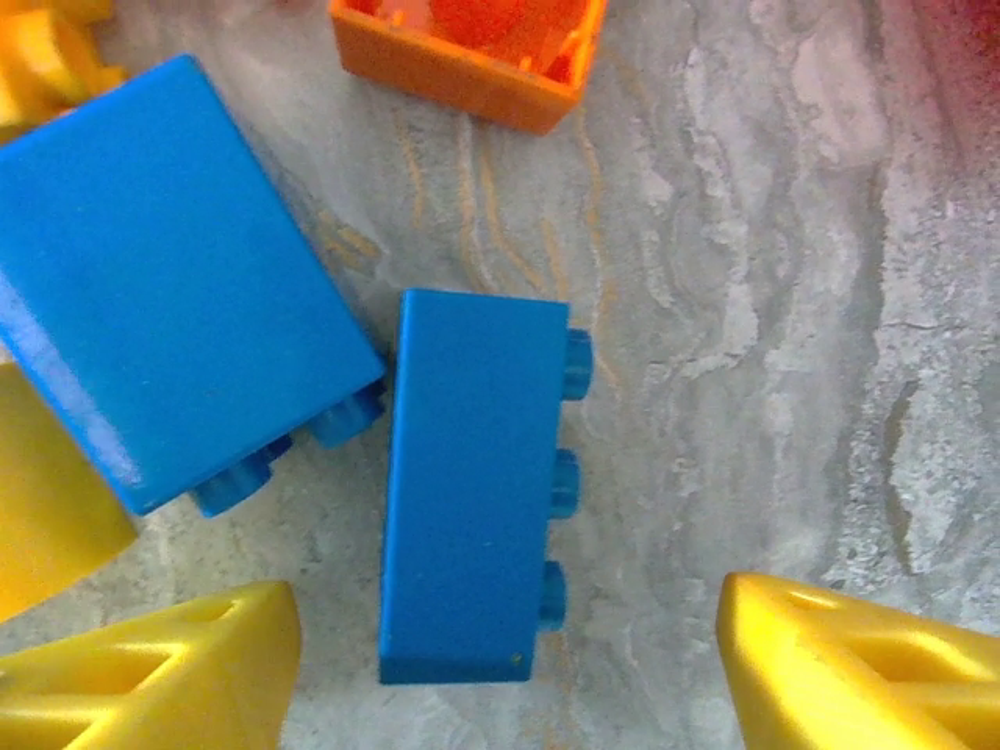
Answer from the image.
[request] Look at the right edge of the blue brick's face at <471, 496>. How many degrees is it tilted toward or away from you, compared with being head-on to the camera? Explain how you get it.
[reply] Normal (right, down, forward): x=0.18, y=0.13, z=-0.98
Result: Away by 8 deg.
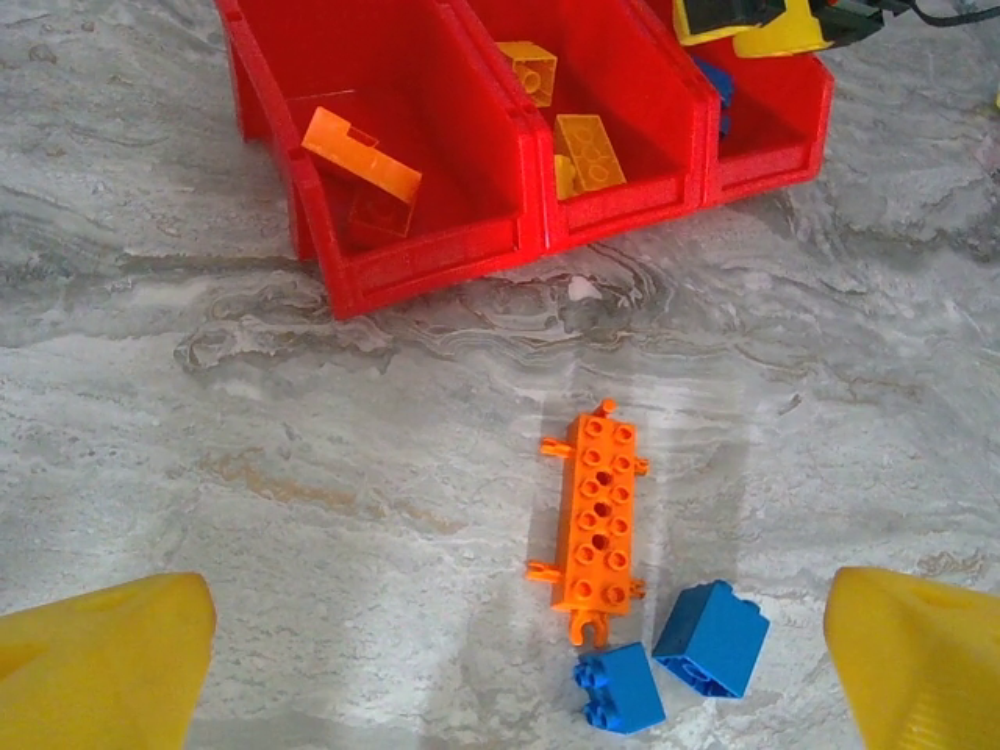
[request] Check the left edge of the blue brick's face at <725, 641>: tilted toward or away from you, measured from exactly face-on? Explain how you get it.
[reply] Normal (right, down, forward): x=0.24, y=-0.44, z=-0.87
Result: Toward.
